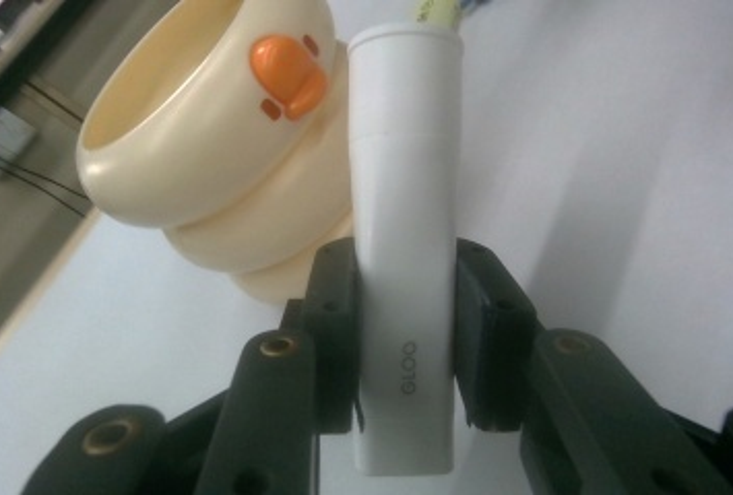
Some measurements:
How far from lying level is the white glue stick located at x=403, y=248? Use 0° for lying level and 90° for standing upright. 31°.
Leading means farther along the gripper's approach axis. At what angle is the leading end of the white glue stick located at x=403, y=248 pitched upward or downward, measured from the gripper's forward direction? 75° upward.
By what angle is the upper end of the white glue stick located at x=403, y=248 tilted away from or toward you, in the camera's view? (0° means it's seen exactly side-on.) 3° toward me.
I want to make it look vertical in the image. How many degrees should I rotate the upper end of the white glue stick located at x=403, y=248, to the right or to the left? 0°.
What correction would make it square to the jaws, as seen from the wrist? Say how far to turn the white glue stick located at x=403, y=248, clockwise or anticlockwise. 0°.
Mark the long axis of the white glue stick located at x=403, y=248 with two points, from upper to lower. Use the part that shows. x=405, y=19 and x=401, y=477
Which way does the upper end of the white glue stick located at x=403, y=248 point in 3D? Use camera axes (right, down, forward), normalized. (0.00, -1.00, -0.04)
